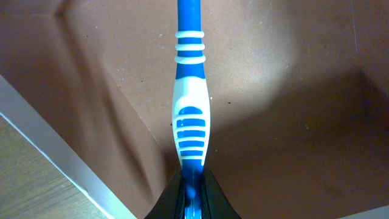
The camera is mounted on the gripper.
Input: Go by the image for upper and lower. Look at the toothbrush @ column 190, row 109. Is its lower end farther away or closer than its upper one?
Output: Farther away.
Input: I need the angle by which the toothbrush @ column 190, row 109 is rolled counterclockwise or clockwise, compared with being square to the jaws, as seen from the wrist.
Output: Counterclockwise by 2 deg.
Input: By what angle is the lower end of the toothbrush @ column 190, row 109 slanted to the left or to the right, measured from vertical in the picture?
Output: To the right by 2 deg.
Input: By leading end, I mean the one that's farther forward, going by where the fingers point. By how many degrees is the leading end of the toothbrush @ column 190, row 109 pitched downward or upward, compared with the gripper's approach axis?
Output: Upward by 75 deg.
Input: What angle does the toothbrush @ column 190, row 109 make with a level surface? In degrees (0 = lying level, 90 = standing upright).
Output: 15 deg.
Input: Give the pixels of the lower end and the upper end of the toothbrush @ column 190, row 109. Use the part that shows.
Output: column 194, row 218 and column 187, row 0
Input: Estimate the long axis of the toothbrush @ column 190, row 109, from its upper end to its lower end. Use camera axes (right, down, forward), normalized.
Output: (0.03, 0.98, 0.19)
